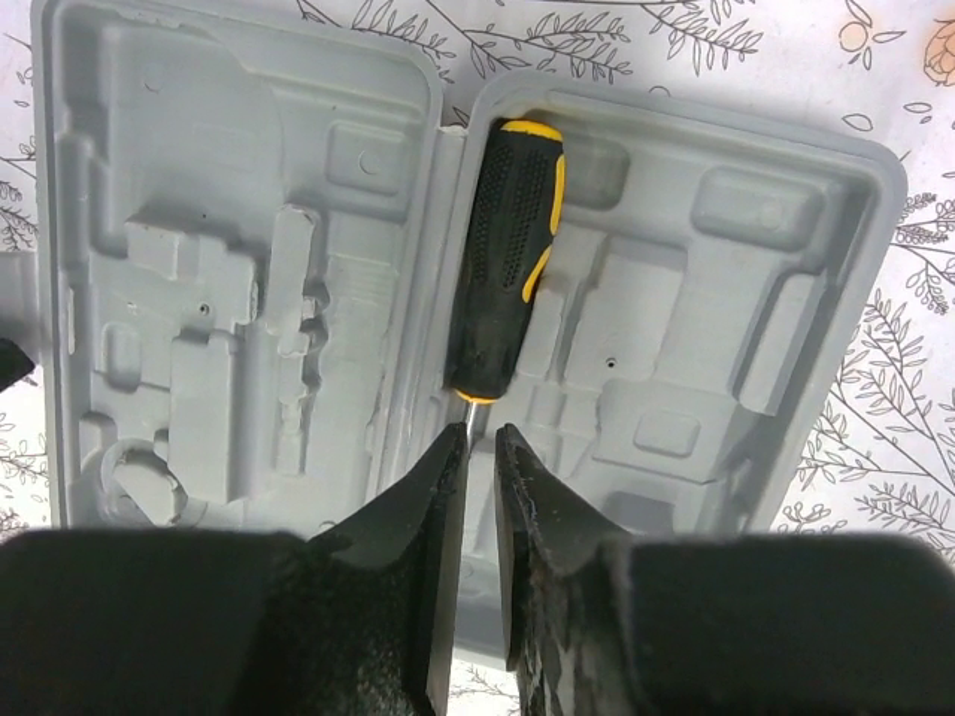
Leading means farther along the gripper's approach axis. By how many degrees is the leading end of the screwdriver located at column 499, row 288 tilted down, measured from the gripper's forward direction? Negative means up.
-61
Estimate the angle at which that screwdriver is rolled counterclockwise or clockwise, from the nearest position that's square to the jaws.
15° clockwise
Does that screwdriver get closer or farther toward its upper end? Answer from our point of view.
closer
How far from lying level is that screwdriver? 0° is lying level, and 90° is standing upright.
2°
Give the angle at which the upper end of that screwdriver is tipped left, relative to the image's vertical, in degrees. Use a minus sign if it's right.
-14
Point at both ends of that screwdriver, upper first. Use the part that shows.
column 540, row 122 and column 460, row 444
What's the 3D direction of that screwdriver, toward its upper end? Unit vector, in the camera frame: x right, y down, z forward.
[0.22, -0.91, -0.35]
